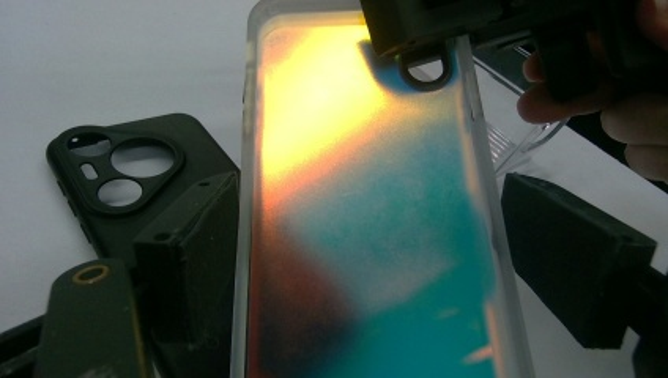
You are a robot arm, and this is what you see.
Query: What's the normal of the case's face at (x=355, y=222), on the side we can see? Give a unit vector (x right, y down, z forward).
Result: (-0.03, -0.30, -0.95)
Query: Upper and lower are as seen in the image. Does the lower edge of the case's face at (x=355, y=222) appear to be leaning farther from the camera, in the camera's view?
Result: no
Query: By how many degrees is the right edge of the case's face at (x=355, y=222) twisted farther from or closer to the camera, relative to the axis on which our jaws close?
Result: 2 deg closer to the camera
